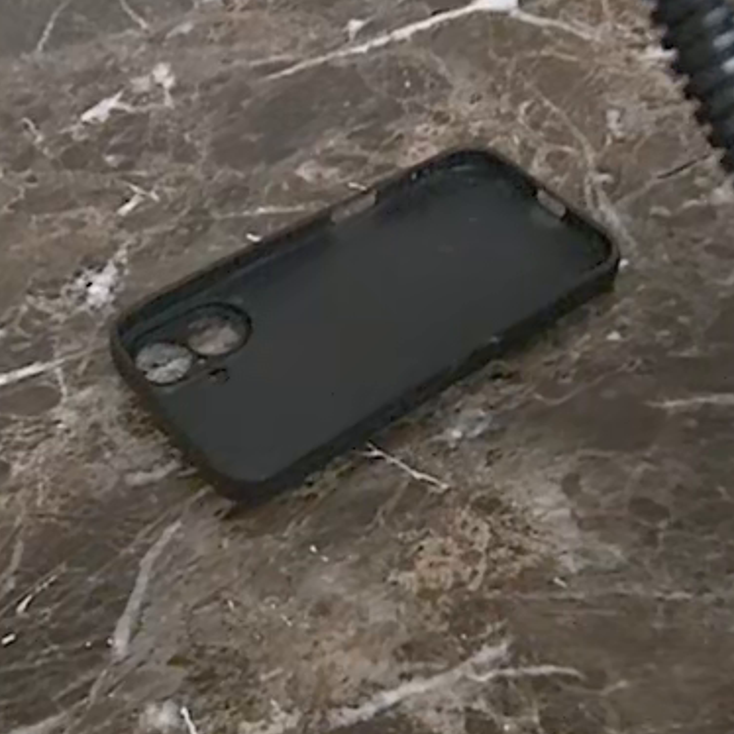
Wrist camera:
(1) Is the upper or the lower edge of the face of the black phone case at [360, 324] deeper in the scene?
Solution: the upper edge
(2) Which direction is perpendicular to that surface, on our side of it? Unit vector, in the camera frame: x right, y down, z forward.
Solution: x=0.03, y=-0.71, z=-0.70
